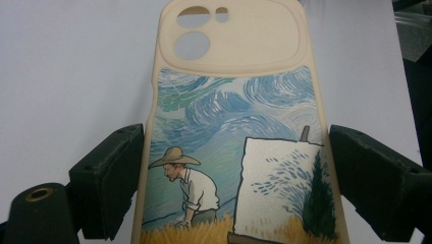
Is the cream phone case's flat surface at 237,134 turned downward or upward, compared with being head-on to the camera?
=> upward
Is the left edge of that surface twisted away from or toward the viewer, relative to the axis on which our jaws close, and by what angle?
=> away from the viewer by 1 degree
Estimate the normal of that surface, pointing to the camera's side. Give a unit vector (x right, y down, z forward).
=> [-0.01, -0.39, -0.92]
